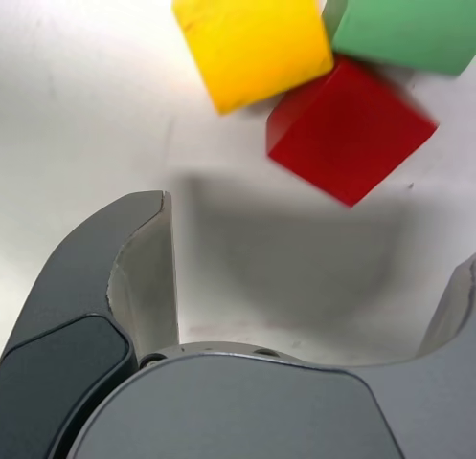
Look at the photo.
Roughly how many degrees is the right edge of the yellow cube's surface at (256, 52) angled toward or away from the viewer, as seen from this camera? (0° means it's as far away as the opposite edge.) 0 degrees
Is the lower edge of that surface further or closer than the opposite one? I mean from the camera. Further
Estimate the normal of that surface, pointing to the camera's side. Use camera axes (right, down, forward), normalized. [-0.06, 0.58, -0.81]
